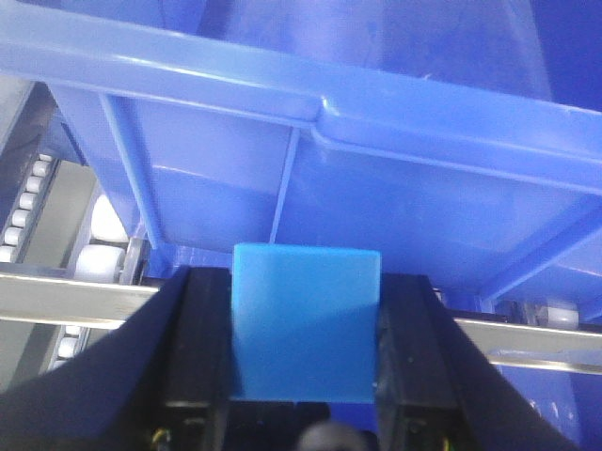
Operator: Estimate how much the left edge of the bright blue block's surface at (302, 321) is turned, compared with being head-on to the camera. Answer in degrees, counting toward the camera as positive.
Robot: 5
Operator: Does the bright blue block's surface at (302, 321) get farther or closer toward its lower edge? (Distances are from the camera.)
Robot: Farther.
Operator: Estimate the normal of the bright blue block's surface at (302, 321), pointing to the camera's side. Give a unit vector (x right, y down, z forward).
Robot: x=0.08, y=0.09, z=-0.99
